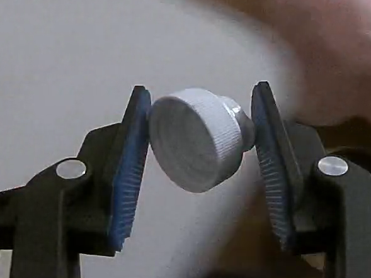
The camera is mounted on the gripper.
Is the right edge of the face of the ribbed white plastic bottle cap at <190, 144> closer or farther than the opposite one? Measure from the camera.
closer
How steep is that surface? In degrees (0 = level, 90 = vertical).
65 deg
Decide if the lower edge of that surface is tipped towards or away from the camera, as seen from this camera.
away
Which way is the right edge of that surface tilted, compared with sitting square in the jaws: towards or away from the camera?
towards
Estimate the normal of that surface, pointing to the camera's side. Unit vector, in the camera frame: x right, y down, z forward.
(-0.62, 0.31, -0.72)
